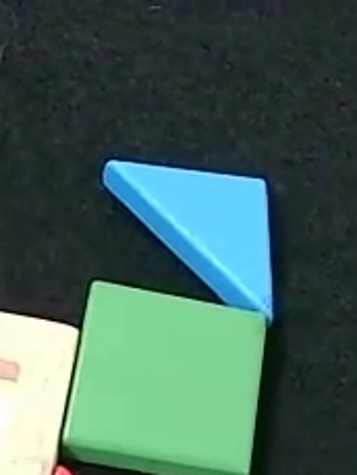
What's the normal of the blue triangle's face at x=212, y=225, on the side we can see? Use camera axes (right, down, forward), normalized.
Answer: x=0.15, y=-0.55, z=-0.82
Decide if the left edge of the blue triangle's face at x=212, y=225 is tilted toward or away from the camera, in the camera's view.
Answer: toward
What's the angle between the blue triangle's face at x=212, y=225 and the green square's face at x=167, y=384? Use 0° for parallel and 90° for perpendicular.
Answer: 3 degrees
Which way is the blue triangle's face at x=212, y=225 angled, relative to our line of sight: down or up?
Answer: up
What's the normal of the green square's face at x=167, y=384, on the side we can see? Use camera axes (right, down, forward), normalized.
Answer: x=0.11, y=-0.57, z=-0.81
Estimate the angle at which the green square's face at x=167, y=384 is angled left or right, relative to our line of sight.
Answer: right by 6 degrees
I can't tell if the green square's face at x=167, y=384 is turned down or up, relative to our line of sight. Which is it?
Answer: up
